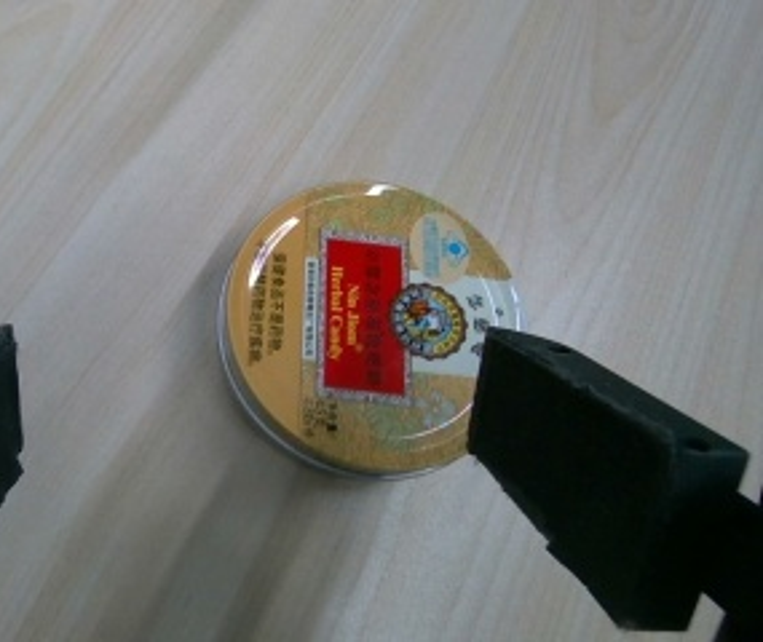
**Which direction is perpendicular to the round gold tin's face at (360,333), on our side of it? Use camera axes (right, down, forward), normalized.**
x=0.35, y=-0.33, z=-0.88

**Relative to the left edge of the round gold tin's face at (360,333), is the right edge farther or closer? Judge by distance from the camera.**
farther

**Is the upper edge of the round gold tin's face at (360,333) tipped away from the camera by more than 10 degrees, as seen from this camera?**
yes

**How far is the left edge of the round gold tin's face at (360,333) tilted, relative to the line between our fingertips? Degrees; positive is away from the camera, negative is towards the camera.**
-4

